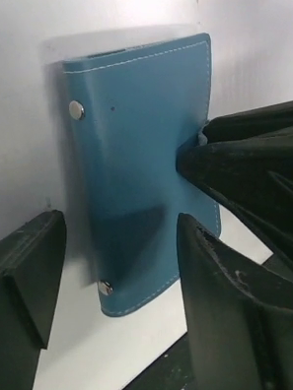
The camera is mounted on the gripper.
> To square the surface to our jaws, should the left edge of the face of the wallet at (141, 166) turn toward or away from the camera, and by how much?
turn it away from the camera by 43 deg
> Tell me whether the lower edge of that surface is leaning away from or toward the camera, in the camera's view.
away from the camera
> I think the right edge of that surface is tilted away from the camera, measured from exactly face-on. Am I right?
yes
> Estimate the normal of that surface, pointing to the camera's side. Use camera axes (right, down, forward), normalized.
x=0.70, y=0.25, z=-0.67
